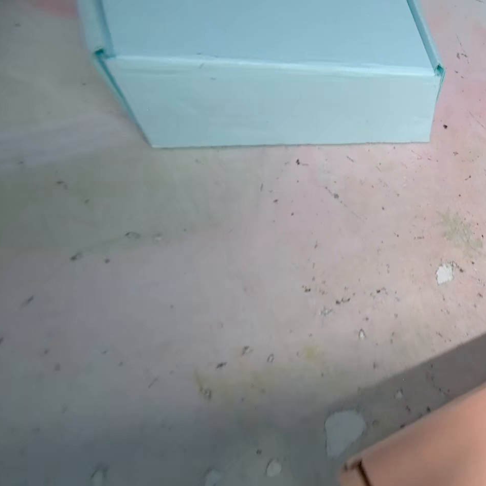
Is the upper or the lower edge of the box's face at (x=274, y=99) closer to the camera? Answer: upper
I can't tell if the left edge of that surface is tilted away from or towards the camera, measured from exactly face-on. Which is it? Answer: towards
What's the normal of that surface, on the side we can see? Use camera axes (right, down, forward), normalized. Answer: (0.12, 0.79, -0.60)
